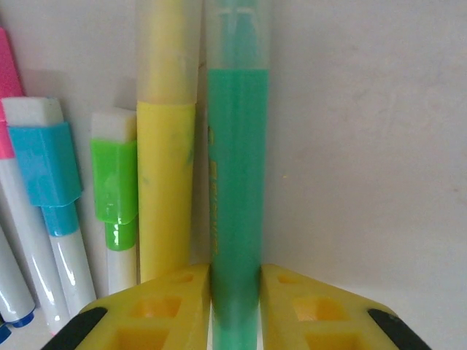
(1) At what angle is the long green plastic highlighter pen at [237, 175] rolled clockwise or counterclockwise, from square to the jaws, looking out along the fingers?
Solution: 0 degrees
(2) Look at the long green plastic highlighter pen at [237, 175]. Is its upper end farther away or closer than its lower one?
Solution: closer
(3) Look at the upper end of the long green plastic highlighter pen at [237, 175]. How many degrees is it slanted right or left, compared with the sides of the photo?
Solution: 0 degrees
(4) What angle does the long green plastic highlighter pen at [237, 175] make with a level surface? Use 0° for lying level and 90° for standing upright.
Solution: 2 degrees
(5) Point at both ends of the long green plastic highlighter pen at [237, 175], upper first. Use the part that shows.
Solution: [238, 0] and [236, 349]
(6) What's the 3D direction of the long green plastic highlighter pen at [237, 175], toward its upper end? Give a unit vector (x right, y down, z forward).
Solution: (0.00, -0.95, -0.31)
